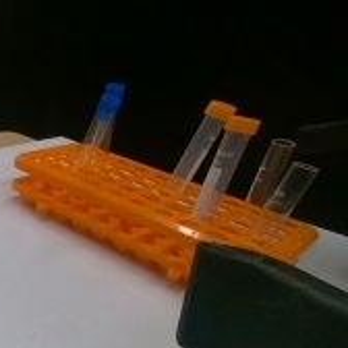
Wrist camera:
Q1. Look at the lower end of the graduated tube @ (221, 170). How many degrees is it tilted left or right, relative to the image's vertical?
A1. 25 deg left

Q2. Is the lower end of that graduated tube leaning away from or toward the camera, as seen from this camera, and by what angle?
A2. 7 deg away

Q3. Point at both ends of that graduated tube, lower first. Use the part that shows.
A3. (198, 218) and (246, 118)

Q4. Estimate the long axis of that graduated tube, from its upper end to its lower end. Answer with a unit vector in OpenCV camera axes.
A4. x=-0.32, y=0.93, z=0.15

